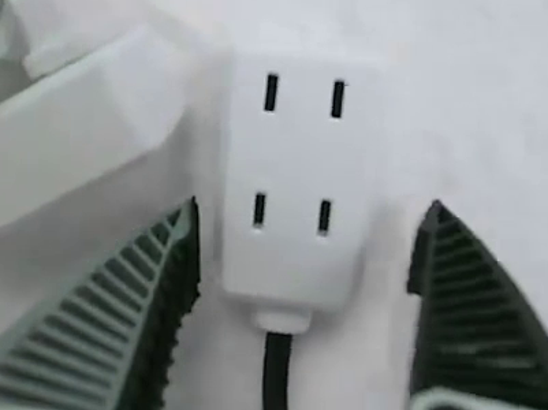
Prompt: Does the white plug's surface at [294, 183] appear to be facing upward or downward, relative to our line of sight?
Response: Down.

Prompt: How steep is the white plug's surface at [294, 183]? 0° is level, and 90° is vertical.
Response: 3°.

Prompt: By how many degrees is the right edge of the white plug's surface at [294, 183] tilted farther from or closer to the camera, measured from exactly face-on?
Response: 3° farther.

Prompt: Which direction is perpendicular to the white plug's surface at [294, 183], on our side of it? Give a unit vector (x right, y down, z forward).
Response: (0.01, 0.30, -0.95)

